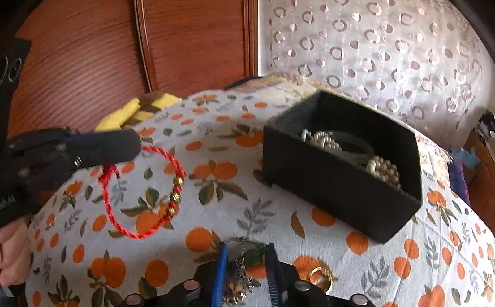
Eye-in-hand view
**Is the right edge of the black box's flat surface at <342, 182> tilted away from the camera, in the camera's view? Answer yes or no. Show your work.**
Normal (right, down, forward): [-0.62, 0.51, -0.60]
Result: No.

